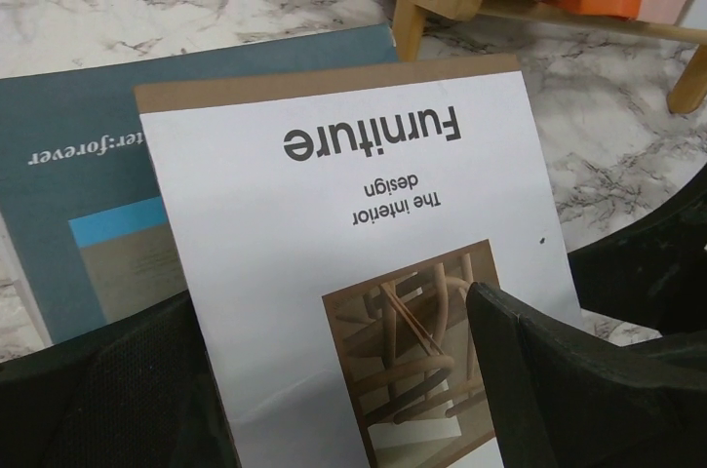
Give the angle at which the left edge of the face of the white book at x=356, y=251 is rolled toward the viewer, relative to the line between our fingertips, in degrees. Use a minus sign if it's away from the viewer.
24

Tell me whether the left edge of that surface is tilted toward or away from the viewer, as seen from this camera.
toward the viewer

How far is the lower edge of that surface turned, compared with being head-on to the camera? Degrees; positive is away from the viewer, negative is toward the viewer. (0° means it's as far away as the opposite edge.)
-3

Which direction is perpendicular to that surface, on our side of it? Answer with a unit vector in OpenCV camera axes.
[0.40, -0.08, -0.91]

